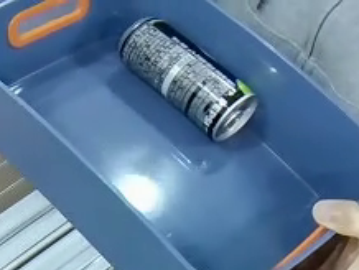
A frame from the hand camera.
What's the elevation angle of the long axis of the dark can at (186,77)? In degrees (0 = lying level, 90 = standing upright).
0 degrees
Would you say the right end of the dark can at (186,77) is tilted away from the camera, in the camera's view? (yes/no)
no
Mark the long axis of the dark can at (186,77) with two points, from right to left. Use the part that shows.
(243,127) and (128,29)
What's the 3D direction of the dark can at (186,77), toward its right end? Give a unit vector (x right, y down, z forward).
(0.67, 0.65, -0.37)
